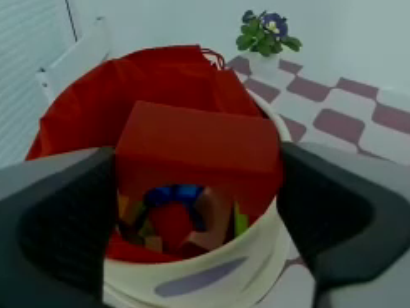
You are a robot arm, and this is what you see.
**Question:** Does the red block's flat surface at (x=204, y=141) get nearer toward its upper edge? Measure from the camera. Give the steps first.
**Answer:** Normal (right, down, forward): [0.09, -0.49, -0.87]
Result: nope

